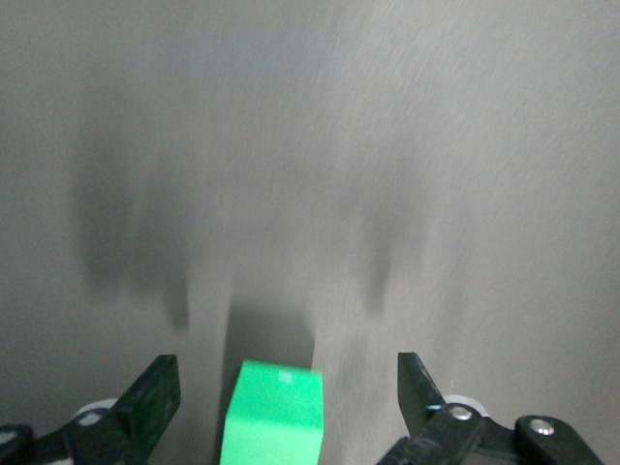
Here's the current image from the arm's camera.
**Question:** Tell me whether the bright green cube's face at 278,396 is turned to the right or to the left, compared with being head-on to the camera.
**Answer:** Right

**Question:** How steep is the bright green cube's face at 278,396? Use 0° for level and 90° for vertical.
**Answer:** 85°

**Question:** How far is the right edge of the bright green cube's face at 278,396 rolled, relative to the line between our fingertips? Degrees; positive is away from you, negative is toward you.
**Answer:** 9

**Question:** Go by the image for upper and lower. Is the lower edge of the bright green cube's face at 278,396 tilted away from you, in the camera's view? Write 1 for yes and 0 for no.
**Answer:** 0

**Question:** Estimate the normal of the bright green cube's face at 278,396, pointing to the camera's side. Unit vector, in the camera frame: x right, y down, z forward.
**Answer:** [0.14, -0.97, -0.19]

